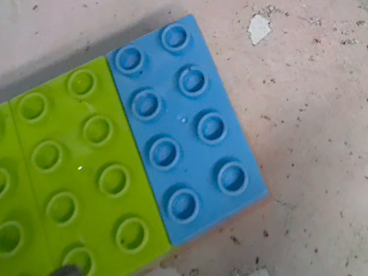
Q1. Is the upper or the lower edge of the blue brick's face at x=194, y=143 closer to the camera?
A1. Lower

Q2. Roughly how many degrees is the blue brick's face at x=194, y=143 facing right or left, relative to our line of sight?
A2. 14 deg left

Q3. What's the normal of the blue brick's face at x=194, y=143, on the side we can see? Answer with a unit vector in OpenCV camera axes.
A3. x=-0.25, y=-0.16, z=-0.95

